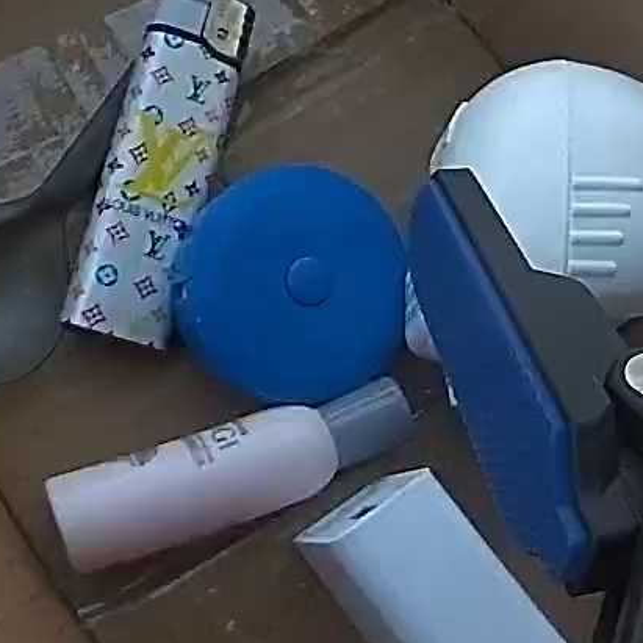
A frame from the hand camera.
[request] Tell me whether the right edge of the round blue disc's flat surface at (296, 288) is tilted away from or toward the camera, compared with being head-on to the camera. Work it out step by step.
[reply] Normal (right, down, forward): x=0.40, y=-0.08, z=-0.91
Result: Away.
